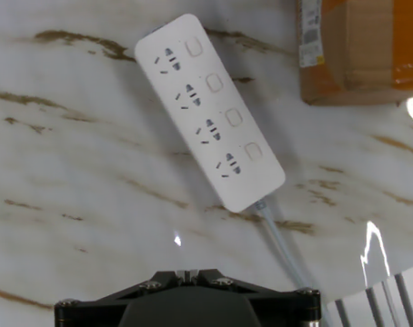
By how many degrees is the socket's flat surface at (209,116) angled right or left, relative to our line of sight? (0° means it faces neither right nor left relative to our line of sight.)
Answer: Right by 9°
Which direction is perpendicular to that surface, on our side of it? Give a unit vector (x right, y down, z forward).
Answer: [0.15, 0.06, -0.99]
